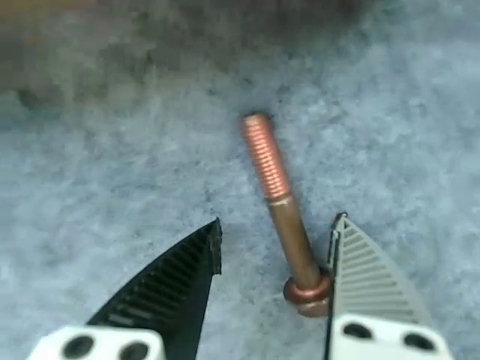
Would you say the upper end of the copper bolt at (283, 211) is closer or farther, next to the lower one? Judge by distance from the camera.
closer
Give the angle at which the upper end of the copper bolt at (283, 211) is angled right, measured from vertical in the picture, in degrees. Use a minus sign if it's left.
-17
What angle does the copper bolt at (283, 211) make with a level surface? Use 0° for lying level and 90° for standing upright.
1°
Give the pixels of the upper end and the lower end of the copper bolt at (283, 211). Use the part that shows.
(254, 114) and (316, 317)
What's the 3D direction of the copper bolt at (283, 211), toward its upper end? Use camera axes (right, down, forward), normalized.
x=-0.31, y=-0.90, z=-0.31
